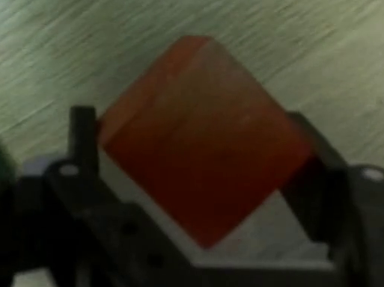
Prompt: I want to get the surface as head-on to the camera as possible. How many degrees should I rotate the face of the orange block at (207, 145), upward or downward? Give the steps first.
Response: Normal (right, down, forward): (0.19, 0.14, -0.97)
Result: turn it upward by 8°

